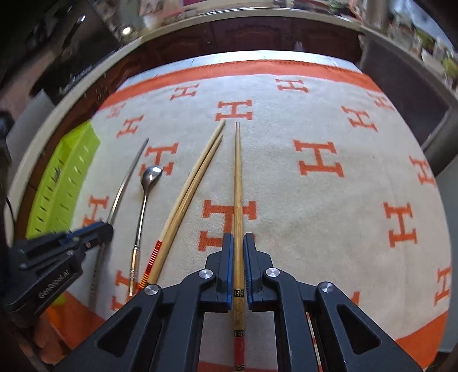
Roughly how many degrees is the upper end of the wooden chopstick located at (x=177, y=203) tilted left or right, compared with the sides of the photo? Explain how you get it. Ends: upper (x=224, y=119); lower (x=140, y=290)
Result: right by 26°
